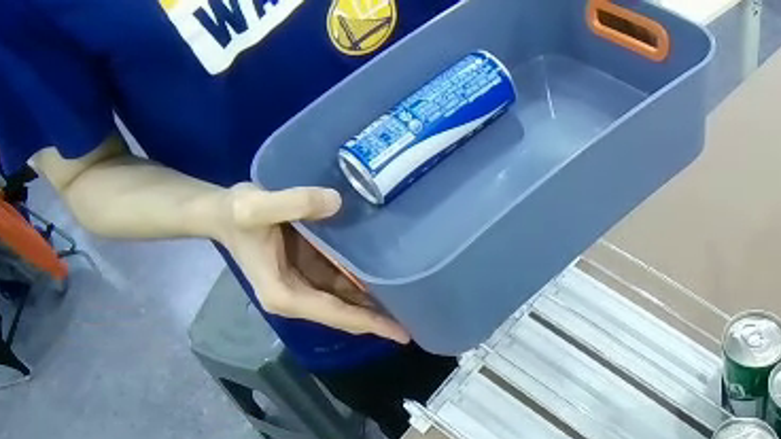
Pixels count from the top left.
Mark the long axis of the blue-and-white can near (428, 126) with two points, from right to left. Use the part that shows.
(506, 68) and (353, 187)
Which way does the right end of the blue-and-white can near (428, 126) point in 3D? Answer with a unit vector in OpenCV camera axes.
[0.74, -0.64, 0.18]
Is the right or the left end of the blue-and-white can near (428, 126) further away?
Right.
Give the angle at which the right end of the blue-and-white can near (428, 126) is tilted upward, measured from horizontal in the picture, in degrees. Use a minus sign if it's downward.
38
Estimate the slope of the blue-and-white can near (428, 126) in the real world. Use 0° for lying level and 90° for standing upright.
0 deg.
